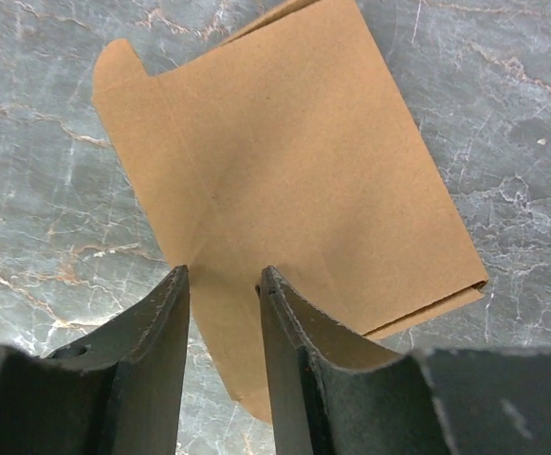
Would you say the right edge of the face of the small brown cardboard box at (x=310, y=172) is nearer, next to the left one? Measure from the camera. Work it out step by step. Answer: Normal (right, down, forward): x=0.18, y=-0.10, z=-0.98
Result: nope
